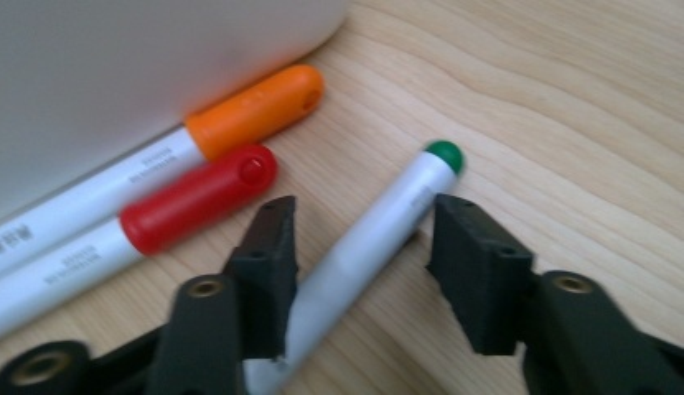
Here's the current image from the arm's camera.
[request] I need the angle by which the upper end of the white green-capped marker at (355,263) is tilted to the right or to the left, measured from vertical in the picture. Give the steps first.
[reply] Ends: upper (452,143); lower (250,394)
Result: to the right by 39 deg
